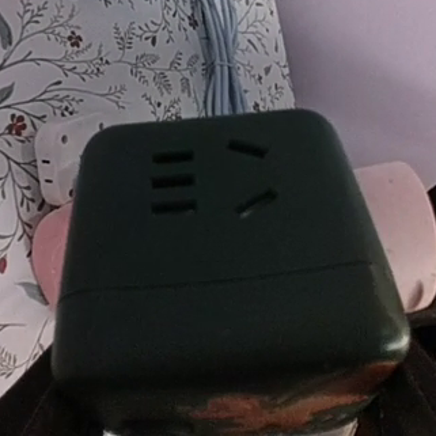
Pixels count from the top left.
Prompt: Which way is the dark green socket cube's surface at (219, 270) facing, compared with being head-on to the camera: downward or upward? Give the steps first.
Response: Normal (right, down, forward): [-0.06, -0.60, -0.80]
Result: upward

